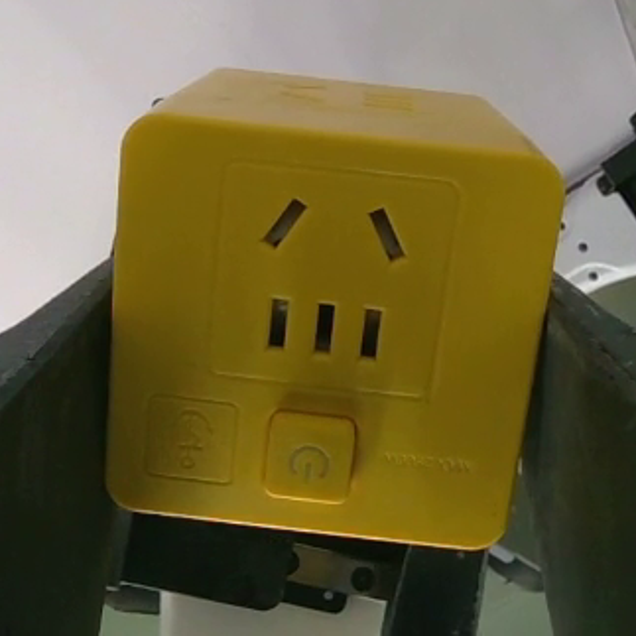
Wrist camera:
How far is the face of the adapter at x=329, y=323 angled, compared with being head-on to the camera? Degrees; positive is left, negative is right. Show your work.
Normal (right, down, forward): (-0.05, 0.36, -0.93)
Result: 2
